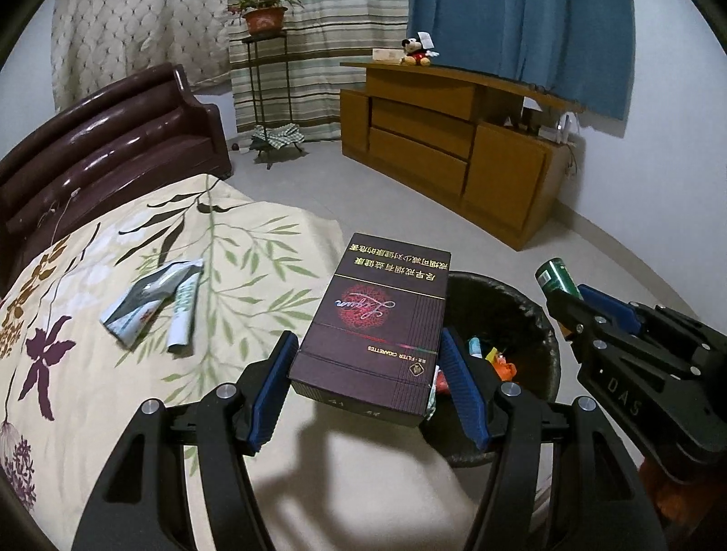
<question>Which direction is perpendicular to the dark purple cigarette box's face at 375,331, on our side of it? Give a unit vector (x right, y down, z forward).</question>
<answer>[0.00, -0.63, -0.77]</answer>
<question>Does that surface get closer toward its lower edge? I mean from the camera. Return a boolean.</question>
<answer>True</answer>
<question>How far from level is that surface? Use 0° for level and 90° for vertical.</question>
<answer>5 deg.</answer>
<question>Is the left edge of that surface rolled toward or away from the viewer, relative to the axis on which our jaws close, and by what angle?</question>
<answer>0 deg.</answer>
